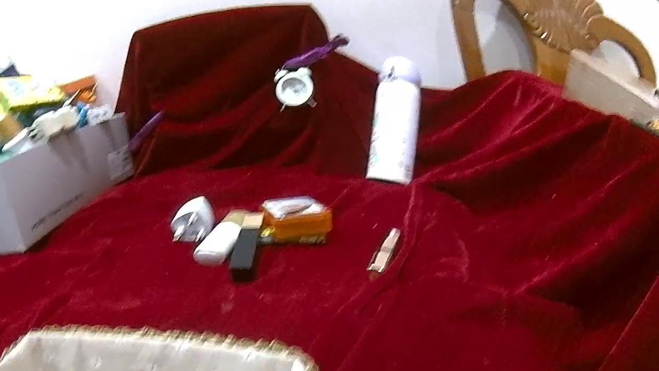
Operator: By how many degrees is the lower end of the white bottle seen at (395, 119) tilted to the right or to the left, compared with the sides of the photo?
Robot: 5 degrees left.
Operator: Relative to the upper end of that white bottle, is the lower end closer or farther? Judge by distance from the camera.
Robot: Closer.
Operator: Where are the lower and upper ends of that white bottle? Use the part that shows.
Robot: (388, 182) and (398, 56)
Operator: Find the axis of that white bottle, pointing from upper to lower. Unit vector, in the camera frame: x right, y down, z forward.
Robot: (-0.14, 0.99, -0.10)
